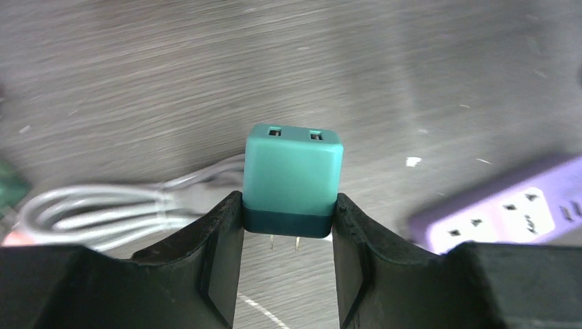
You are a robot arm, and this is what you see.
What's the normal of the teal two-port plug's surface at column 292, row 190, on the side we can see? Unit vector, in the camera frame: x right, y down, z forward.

[0.00, 0.34, -0.94]

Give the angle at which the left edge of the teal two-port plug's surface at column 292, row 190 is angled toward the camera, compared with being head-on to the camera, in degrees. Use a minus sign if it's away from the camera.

0

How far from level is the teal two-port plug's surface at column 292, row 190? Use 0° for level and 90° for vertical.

22°

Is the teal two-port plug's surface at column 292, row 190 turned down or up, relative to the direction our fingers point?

up

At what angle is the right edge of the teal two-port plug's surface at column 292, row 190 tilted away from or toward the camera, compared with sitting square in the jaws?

0°

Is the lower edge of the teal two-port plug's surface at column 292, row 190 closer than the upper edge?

no

